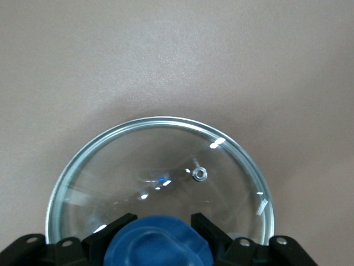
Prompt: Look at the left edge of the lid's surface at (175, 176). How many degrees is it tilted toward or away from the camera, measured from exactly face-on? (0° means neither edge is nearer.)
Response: Toward by 4°

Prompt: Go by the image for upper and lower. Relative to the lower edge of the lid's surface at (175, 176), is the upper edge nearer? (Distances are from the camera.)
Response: Yes

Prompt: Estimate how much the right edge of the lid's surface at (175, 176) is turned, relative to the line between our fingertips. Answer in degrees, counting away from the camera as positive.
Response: 5

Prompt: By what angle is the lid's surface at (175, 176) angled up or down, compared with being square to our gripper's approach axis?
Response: Down by 3°

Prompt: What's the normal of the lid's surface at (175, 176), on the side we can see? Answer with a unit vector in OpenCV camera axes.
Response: [0.07, 0.13, -0.99]

